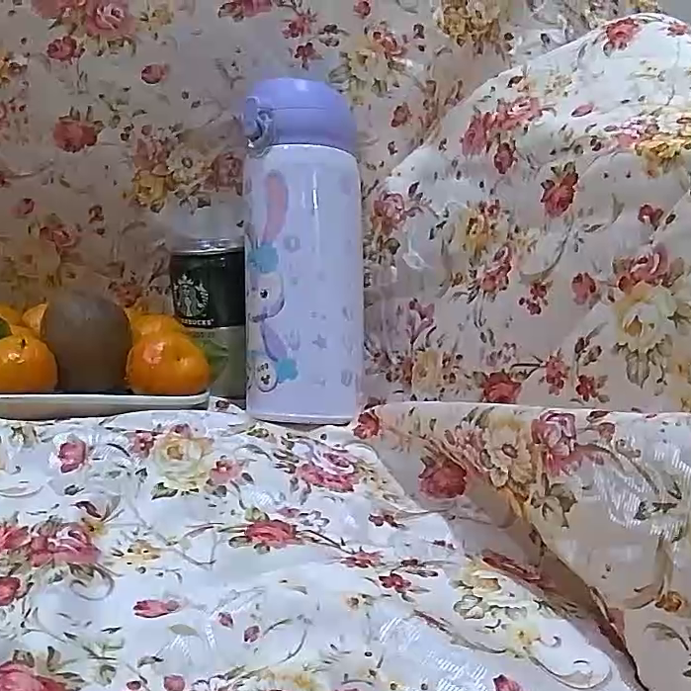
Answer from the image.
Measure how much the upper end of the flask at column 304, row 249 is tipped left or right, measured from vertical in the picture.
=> 2° left
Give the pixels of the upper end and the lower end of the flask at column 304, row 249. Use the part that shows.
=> column 295, row 77 and column 305, row 424
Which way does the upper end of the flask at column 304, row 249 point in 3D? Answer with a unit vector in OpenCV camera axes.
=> [0.03, -1.00, 0.01]
